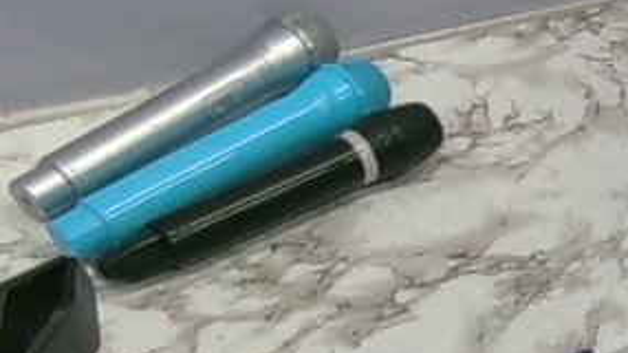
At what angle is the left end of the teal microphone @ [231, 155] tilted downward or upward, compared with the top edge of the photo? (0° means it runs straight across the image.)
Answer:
down by 27 degrees
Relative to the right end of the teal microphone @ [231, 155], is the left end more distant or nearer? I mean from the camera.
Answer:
nearer
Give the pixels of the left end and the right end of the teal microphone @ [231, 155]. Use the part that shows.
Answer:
[57, 243] and [385, 76]
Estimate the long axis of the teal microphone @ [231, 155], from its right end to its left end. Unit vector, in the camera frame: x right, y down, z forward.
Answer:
x=-0.75, y=0.48, z=-0.45
